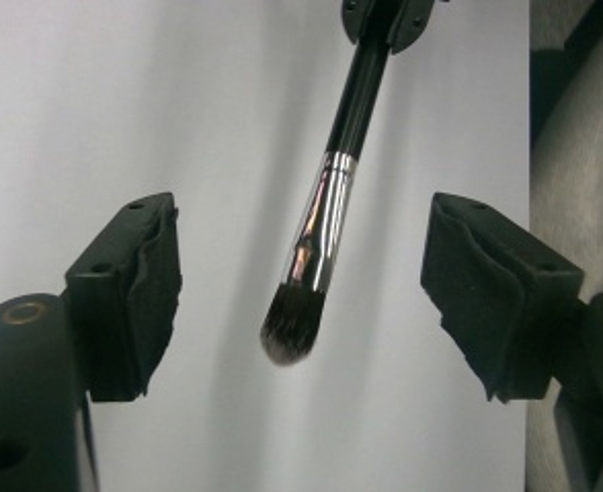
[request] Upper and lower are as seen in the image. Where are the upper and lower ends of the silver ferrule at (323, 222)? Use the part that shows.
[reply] (342, 153) and (304, 289)
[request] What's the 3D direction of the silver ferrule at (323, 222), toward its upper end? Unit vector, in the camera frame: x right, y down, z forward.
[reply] x=0.25, y=-0.85, z=0.47
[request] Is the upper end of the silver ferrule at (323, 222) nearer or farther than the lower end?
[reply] Farther
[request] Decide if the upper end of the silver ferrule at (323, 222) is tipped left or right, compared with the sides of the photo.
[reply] Right
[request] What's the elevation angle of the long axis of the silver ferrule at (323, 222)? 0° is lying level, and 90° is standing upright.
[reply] 15 degrees
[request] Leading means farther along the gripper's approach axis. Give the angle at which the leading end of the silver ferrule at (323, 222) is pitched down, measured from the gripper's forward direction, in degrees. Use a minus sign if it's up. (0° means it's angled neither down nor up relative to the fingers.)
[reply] -44
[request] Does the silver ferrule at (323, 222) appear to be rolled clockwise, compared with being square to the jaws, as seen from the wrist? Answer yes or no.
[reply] Yes
